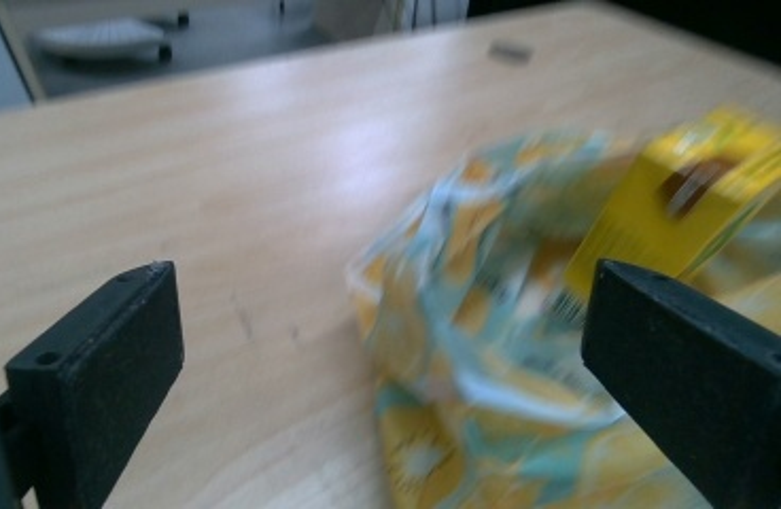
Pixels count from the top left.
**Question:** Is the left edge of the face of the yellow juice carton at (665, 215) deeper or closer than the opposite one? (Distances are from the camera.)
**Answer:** Deeper.

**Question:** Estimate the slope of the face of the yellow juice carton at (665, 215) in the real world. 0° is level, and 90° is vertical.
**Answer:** 89 deg.

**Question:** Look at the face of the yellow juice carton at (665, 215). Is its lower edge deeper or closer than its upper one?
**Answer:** Deeper.

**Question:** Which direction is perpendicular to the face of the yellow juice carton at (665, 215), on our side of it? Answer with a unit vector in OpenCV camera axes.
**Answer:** [-0.78, 0.34, -0.52]

